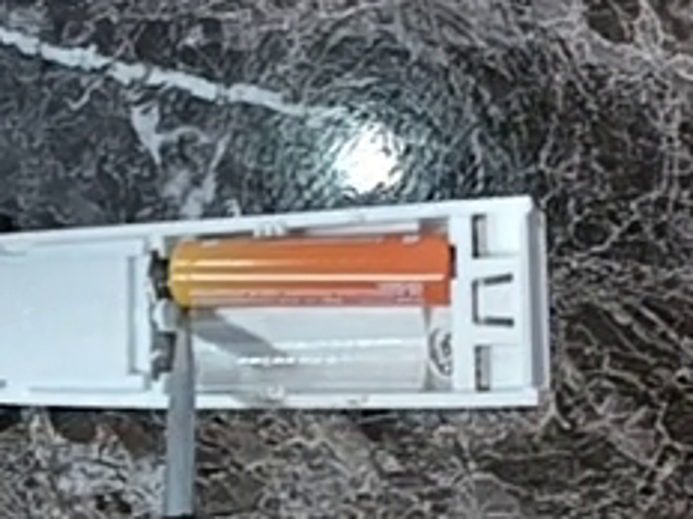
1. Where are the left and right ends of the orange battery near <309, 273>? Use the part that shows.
<168, 274> and <450, 271>
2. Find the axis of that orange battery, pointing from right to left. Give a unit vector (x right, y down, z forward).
[-0.96, 0.02, 0.27]
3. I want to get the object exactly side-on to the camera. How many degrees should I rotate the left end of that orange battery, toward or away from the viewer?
Turn it toward the viewer by 18°.
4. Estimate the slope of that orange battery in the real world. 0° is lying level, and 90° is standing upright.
3°.
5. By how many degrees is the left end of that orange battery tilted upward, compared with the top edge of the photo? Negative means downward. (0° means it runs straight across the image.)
-1
